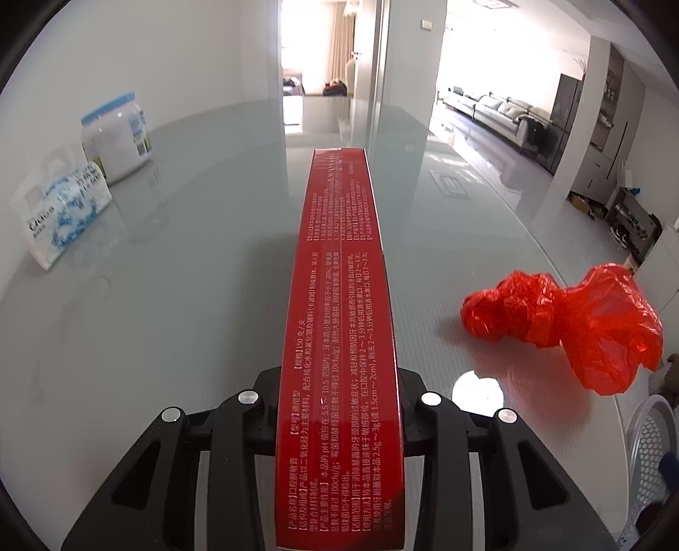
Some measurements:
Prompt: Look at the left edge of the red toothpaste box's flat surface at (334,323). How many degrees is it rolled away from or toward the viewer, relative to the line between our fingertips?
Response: away from the viewer by 2°

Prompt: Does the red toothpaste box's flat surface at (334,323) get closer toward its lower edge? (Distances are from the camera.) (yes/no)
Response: yes

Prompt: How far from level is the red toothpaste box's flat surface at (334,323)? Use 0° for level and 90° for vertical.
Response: 4°

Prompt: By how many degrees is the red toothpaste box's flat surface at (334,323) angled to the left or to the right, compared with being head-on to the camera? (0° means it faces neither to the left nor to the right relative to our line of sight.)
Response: to the left by 2°

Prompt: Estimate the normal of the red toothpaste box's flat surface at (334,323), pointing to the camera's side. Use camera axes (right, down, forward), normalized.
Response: (-0.01, -0.64, -0.77)

